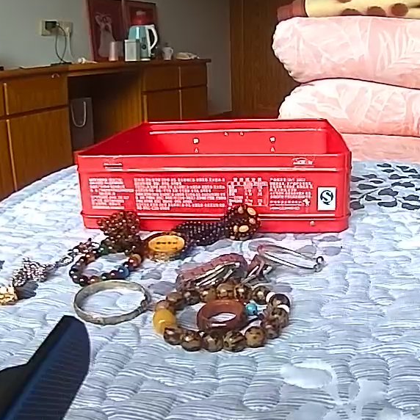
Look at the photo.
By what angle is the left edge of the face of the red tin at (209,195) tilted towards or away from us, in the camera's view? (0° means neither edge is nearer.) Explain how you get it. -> Normal (right, down, forward): (-0.15, 0.29, -0.94)
Result: 9 degrees away from us
